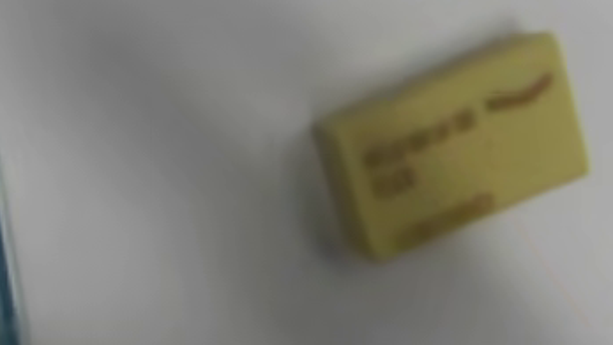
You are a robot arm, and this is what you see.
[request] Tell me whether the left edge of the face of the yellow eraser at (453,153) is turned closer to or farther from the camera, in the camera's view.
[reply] closer to the camera
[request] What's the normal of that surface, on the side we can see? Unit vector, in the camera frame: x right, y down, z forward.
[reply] (0.28, 0.02, -0.96)
